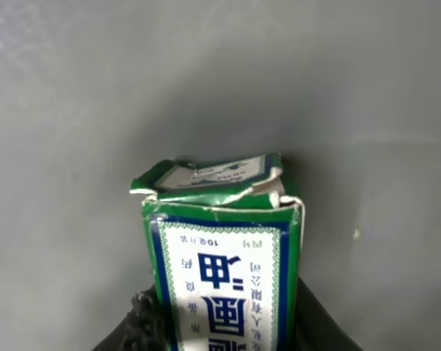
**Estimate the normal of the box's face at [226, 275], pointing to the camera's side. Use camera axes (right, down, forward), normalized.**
x=-0.19, y=0.34, z=-0.92

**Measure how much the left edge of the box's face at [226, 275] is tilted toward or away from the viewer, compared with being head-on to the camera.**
12 degrees away

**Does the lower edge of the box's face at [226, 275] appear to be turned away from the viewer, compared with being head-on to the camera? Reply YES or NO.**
YES

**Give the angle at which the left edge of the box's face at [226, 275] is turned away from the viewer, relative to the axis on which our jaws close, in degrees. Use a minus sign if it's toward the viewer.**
9

